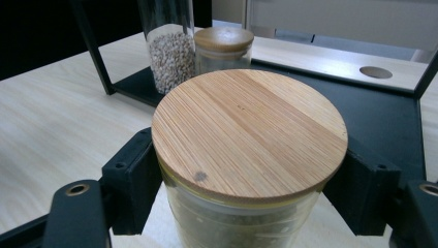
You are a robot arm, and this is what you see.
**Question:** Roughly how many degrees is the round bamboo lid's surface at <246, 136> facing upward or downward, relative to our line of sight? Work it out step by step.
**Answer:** Normal (right, down, forward): [0.01, -0.74, -0.67]
Result: 45 deg up

